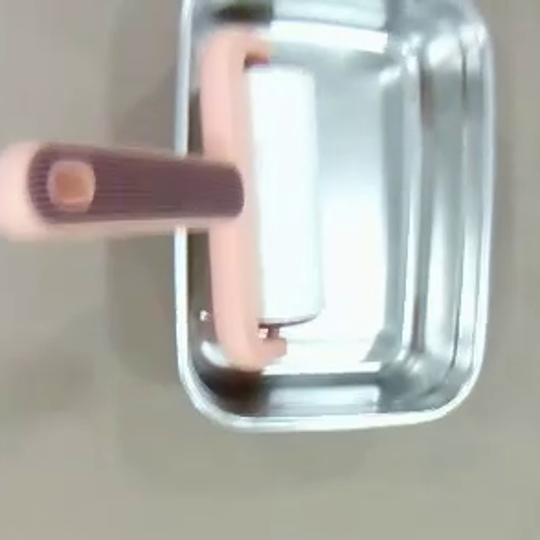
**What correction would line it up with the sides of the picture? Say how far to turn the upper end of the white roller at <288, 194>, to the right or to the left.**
turn it right by 2°

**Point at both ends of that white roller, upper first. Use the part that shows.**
<282, 64> and <292, 324>

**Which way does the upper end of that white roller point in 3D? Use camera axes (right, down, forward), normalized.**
x=-0.04, y=-1.00, z=-0.03

